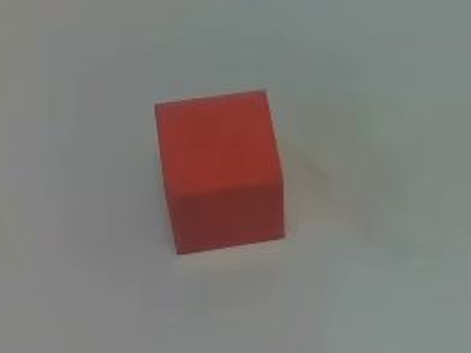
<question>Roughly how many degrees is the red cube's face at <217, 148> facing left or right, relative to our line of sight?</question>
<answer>2° left.</answer>
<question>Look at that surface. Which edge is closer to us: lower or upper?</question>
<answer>Lower.</answer>
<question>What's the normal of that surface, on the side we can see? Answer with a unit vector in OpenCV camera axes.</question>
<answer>(-0.02, -0.54, -0.84)</answer>
